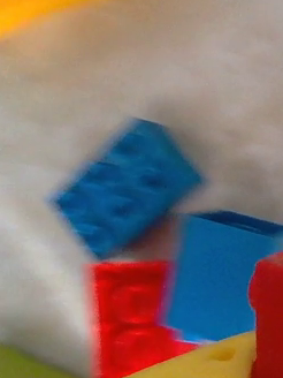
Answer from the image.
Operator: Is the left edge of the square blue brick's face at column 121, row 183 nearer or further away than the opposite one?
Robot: further away
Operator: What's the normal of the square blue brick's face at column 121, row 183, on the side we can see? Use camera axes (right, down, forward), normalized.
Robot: (-0.52, -0.02, -0.85)
